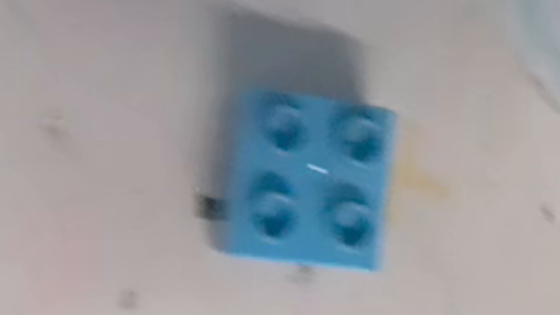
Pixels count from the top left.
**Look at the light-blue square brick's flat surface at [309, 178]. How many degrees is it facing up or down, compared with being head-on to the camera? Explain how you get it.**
Normal (right, down, forward): x=0.19, y=0.04, z=-0.98
Result: Down by 4 degrees.

